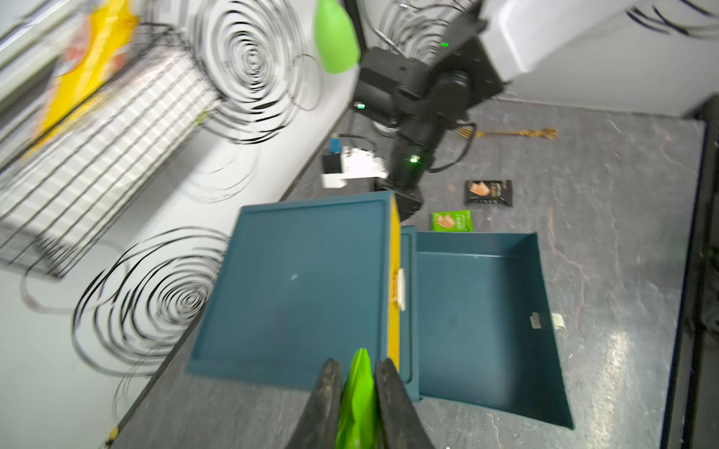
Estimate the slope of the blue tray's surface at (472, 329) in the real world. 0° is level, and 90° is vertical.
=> 2 degrees
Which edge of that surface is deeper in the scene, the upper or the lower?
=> the upper edge
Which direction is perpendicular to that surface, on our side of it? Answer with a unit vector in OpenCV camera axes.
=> (-0.25, -0.49, -0.83)
